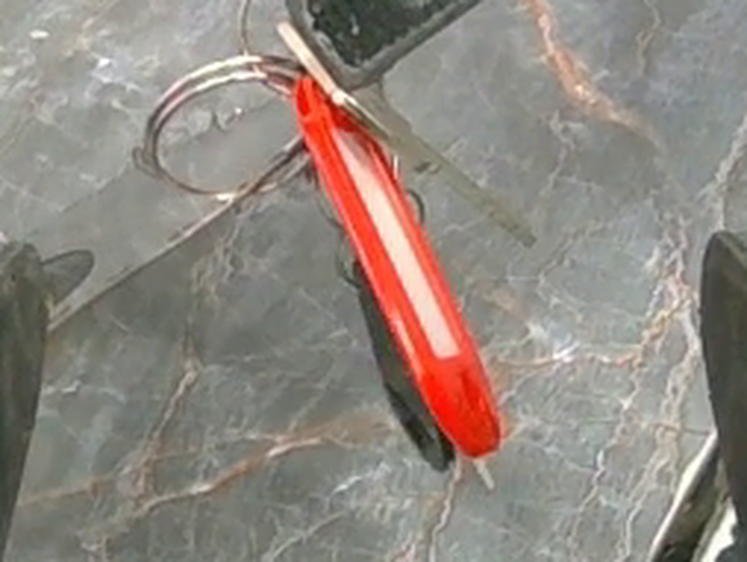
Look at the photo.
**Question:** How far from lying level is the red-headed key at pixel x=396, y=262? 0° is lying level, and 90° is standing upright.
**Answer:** 29°.

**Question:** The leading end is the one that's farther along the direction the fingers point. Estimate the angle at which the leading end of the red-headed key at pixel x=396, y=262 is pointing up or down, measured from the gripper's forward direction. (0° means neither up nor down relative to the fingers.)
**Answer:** Up by 26°.

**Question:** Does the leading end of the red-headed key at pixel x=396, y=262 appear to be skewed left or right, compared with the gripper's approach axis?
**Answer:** Left.

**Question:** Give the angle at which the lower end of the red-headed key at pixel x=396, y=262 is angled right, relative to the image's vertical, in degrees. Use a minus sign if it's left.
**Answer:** 24

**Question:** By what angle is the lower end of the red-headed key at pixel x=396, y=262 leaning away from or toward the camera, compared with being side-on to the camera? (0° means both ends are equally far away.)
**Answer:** Toward the camera by 6°.

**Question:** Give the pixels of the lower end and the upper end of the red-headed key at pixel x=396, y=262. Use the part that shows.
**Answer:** x=482, y=456 and x=313, y=75

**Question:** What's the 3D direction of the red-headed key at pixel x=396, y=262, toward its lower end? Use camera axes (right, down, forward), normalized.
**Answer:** (0.40, 0.91, -0.09)

